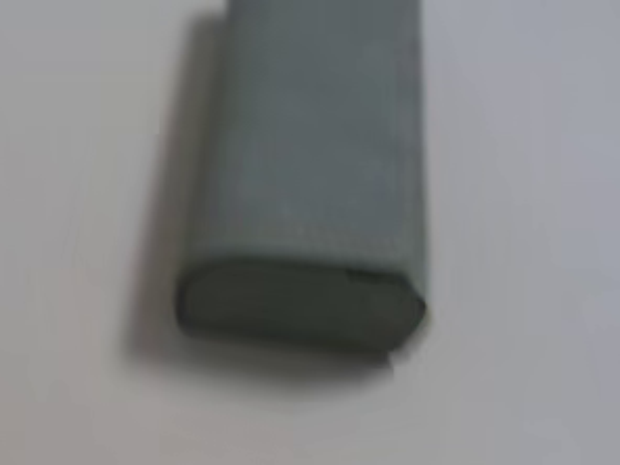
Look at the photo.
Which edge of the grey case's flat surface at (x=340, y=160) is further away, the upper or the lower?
Upper
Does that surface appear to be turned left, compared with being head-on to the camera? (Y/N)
N
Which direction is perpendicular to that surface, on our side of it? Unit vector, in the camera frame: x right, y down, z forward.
[0.26, -0.73, -0.63]
